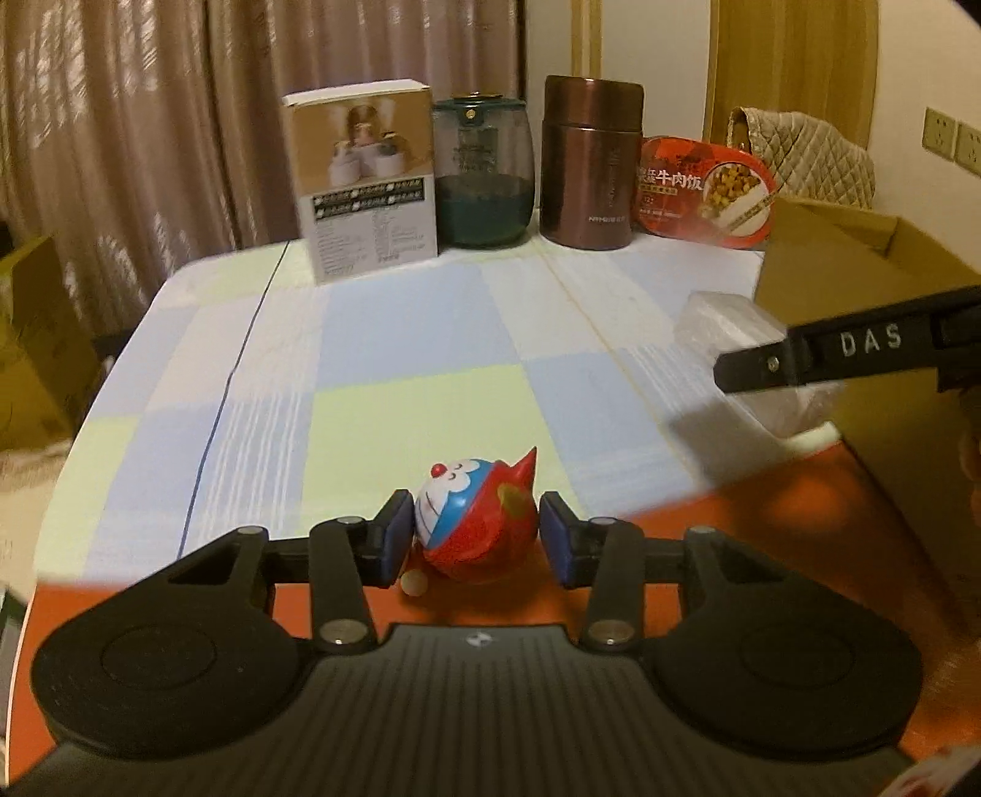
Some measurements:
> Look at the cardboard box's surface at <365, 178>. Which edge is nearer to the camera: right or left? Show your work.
Normal (right, down, forward): x=0.43, y=0.60, z=-0.68
Result: Left
